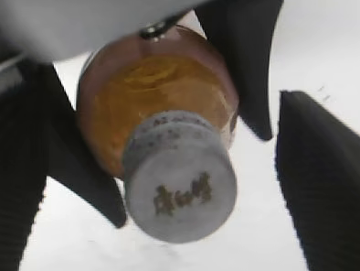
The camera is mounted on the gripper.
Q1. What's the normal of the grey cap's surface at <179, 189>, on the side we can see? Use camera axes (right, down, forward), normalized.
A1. [0.16, 0.38, -0.91]

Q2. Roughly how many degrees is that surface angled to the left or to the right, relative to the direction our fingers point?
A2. 7 degrees to the right

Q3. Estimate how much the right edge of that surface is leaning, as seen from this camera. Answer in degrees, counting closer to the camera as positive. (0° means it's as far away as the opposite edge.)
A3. -10

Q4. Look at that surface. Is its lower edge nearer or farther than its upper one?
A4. farther

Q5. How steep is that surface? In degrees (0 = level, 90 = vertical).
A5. 0 degrees

